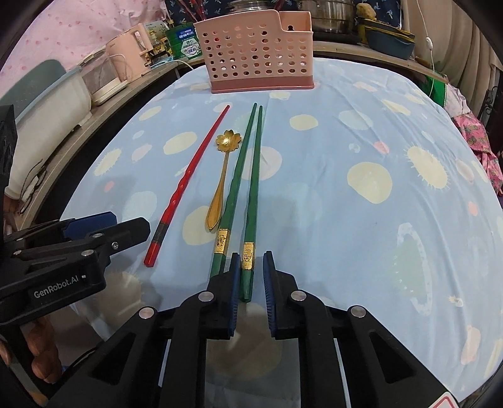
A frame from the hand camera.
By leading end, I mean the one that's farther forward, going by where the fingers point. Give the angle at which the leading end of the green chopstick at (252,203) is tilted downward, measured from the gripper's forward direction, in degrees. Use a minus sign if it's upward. -41
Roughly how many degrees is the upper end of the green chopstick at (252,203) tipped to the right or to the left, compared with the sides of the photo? To the right by 5°.
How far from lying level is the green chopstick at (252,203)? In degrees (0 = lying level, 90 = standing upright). 2°.
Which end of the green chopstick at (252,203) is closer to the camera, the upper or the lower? The lower end.
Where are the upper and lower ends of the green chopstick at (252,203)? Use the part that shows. (261,105) and (244,302)
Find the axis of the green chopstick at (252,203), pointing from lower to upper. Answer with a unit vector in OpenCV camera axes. [0.07, -0.81, 0.59]
